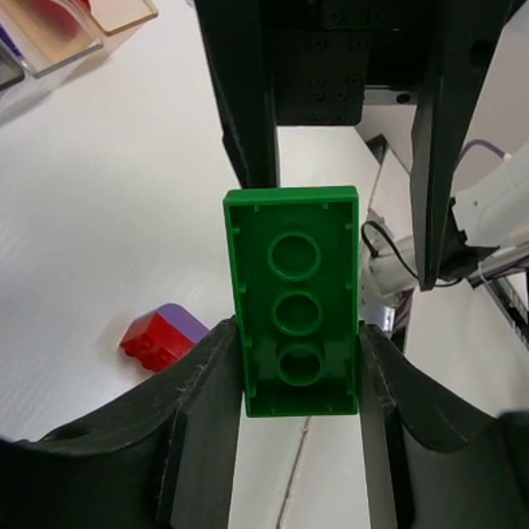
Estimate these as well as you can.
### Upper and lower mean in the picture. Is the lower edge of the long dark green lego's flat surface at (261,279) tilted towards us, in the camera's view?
no

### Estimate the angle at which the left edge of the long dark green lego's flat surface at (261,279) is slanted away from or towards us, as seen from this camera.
7° away

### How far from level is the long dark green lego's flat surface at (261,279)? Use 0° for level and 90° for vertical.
70°

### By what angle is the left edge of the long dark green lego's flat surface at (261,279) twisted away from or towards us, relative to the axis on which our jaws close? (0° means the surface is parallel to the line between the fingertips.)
0°

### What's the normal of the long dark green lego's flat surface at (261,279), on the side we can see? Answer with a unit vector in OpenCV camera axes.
(-0.10, 0.38, -0.92)

